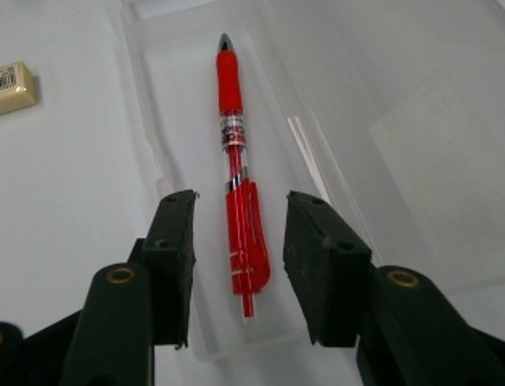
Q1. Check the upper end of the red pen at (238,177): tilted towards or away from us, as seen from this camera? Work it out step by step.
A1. Ends: upper (222,34); lower (254,317)
Axis, lower to upper (right, down, forward): (-0.12, -0.93, 0.34)
Result: away

